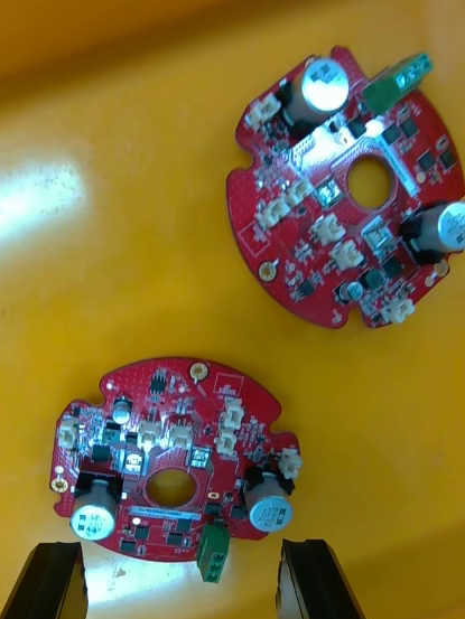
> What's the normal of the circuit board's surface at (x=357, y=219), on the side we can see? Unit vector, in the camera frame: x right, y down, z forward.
(0.31, 0.01, -0.95)
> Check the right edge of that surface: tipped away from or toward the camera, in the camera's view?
Away.
